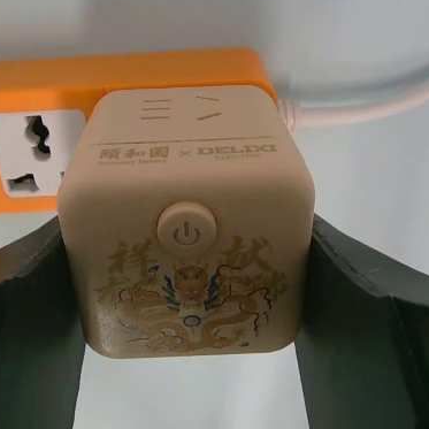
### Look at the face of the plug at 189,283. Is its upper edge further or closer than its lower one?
closer

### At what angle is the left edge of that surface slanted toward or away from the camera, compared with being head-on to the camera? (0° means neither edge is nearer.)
toward the camera by 2°

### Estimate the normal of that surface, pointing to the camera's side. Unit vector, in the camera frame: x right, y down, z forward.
x=0.08, y=0.48, z=-0.87

